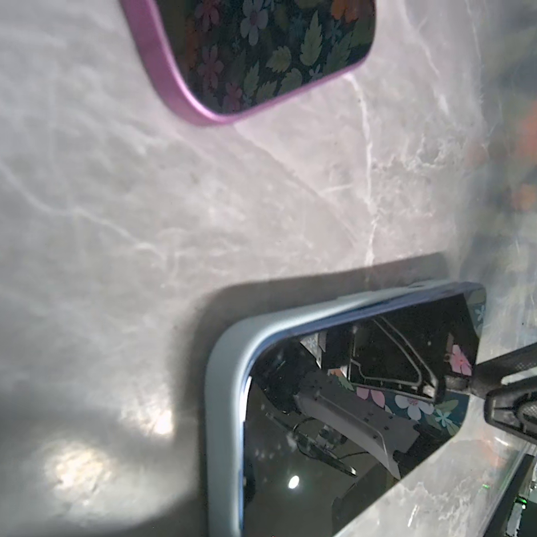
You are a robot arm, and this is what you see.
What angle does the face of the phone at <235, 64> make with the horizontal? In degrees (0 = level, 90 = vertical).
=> 3 deg
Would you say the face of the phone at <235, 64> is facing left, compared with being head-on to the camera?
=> No
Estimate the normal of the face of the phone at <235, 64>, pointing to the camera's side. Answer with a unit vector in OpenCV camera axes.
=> [0.70, 0.00, -0.72]
